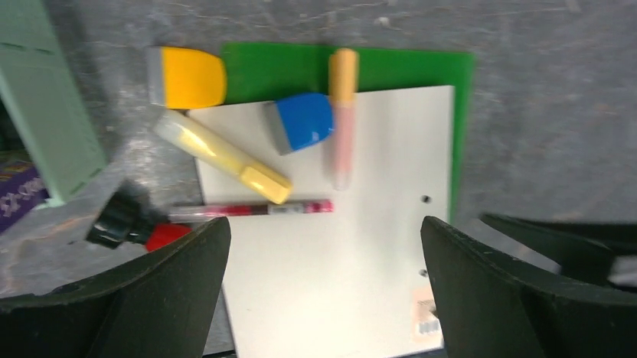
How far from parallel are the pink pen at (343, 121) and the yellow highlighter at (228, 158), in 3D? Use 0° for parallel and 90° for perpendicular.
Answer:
53 degrees
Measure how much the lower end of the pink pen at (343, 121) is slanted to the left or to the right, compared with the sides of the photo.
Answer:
0 degrees
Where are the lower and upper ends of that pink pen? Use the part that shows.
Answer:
(343, 190) and (343, 48)
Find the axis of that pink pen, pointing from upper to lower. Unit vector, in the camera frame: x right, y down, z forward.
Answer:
[0.02, 0.96, 0.26]
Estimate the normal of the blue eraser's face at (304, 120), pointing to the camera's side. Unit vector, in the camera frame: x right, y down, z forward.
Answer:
[0.29, 0.22, -0.93]
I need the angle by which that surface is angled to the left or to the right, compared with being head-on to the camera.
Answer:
14 degrees to the right
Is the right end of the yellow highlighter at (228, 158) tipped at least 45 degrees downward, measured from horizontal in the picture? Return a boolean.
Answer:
false
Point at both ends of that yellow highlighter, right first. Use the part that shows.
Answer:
(288, 195) and (161, 117)
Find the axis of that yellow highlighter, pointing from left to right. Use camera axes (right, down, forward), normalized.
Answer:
[0.81, 0.52, 0.28]
